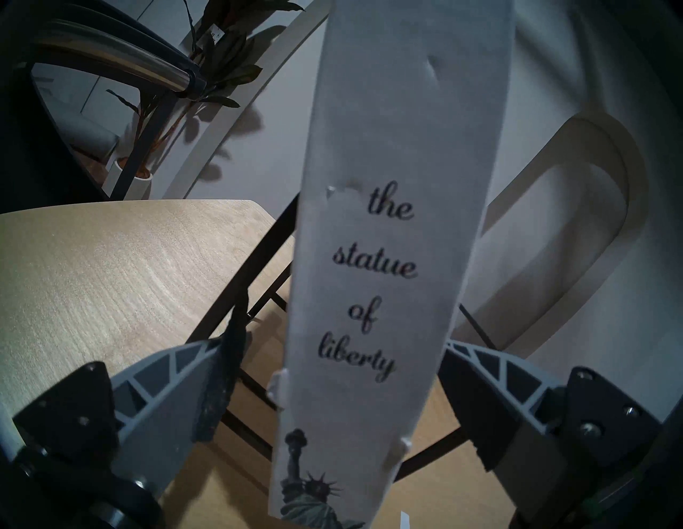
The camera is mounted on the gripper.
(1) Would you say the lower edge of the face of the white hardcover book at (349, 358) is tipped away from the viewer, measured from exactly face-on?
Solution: Yes.
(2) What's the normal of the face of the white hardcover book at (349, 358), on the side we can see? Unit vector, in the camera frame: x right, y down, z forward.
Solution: [-0.10, 0.20, -0.97]
